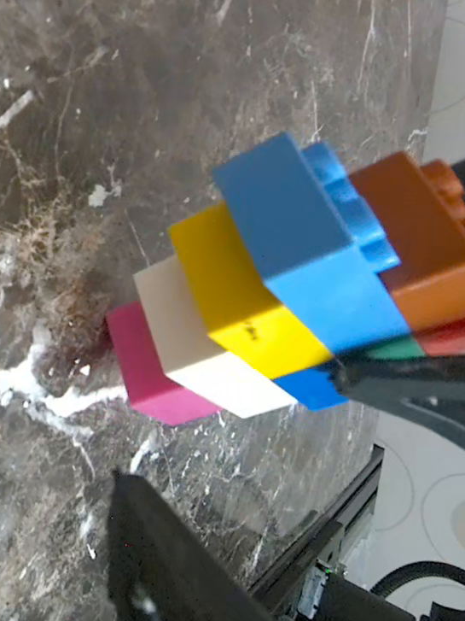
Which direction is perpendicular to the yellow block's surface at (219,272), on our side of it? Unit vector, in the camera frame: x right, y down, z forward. x=-0.16, y=-0.15, z=-0.98
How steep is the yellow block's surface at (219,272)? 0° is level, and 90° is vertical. 83°
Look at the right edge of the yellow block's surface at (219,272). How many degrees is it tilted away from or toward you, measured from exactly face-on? 11° toward
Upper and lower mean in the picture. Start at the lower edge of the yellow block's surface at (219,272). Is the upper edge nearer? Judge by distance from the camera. no
